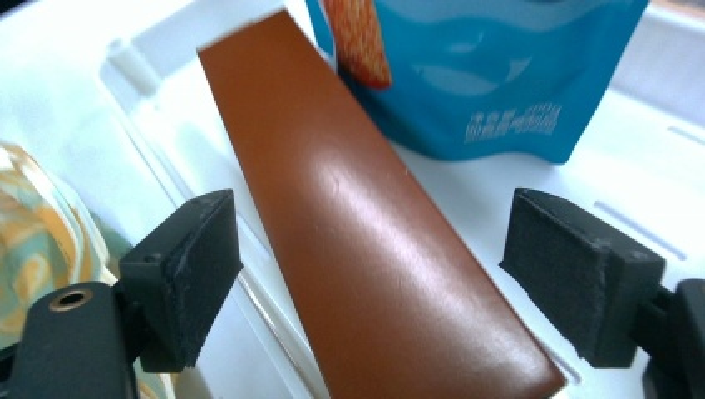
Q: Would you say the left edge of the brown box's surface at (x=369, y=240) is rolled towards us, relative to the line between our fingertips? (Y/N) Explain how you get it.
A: Normal (right, down, forward): (-0.20, -0.49, -0.85)
Line between the fingertips: (1.00, 0.01, 0.01)
Result: N
